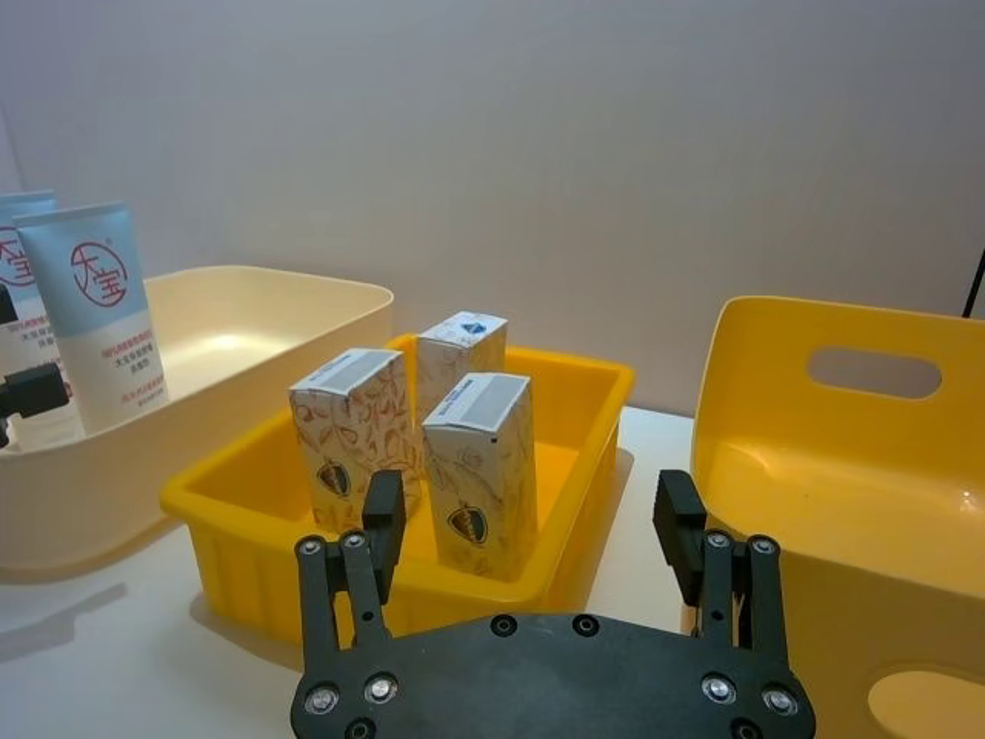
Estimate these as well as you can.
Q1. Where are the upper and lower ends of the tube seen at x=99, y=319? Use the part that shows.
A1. x=68, y=206 and x=127, y=425

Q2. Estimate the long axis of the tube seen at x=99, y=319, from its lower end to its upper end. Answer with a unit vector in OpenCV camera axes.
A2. x=0.00, y=-0.92, z=-0.39

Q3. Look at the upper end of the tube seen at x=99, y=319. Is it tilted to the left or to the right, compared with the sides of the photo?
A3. left

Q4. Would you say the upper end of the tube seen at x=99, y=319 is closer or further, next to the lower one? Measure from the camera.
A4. closer

